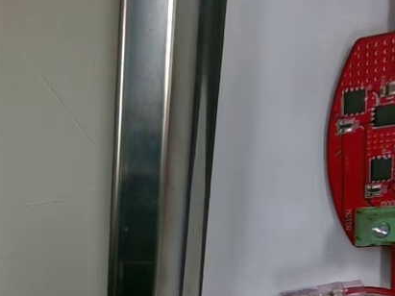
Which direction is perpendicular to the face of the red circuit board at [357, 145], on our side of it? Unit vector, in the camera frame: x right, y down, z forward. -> (0.03, -0.14, -0.99)
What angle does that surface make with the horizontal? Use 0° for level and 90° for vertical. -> 1 degree
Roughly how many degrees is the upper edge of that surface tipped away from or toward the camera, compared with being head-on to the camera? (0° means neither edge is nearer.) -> 7 degrees away from the camera
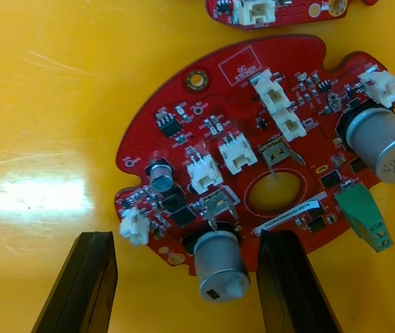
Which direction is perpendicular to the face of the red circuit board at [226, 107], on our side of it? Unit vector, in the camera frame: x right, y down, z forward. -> (0.17, 0.61, -0.77)
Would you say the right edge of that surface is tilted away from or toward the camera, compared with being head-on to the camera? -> away from the camera
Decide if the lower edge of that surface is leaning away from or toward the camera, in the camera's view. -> away from the camera
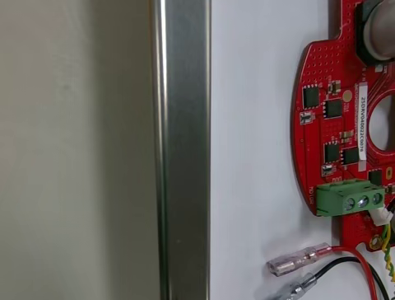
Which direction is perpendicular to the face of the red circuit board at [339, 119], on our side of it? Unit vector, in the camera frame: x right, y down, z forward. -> (0.37, -0.03, -0.93)
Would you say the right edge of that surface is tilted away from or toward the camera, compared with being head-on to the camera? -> away from the camera
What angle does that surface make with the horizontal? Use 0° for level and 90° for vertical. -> 2 degrees
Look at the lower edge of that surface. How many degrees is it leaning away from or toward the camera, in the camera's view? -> 4 degrees toward the camera
